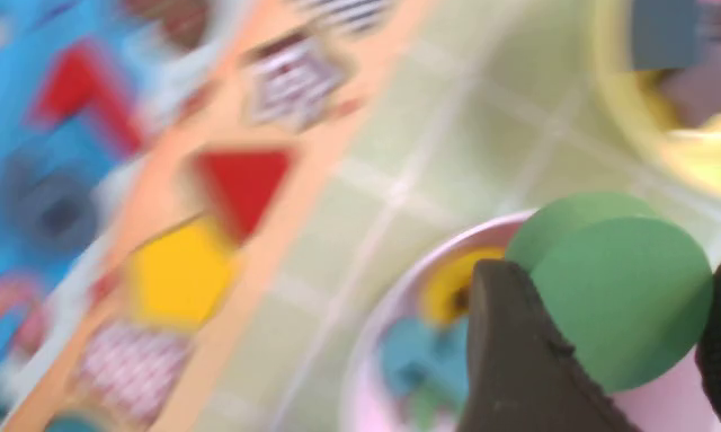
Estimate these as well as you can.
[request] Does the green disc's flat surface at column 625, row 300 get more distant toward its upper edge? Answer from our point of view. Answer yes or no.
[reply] no
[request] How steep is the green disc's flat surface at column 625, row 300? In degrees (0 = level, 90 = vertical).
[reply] 11 degrees
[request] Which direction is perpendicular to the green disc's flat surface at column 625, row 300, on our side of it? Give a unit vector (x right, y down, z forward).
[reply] (0.05, 0.33, -0.94)
